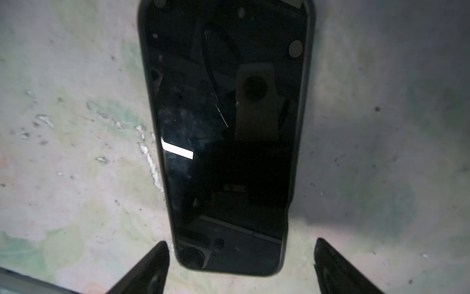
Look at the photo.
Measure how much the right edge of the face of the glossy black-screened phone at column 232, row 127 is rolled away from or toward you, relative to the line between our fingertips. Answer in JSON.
{"direction": "toward", "degrees": 5}
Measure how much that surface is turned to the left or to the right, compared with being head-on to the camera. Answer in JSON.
{"direction": "left", "degrees": 7}
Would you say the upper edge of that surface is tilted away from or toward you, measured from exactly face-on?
toward
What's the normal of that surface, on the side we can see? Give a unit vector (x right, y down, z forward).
(-0.10, 0.28, -0.95)
